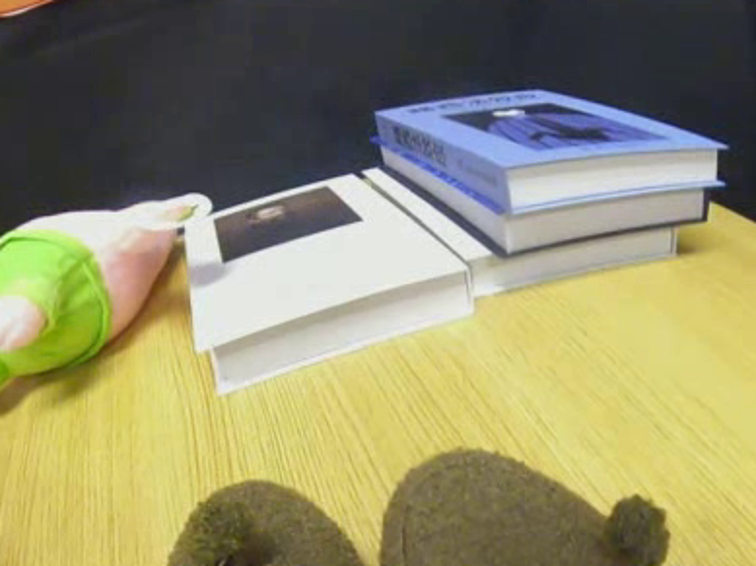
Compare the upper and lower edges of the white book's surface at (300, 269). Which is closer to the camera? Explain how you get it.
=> Normal (right, down, forward): [-0.18, -0.87, -0.46]
Result: The lower edge
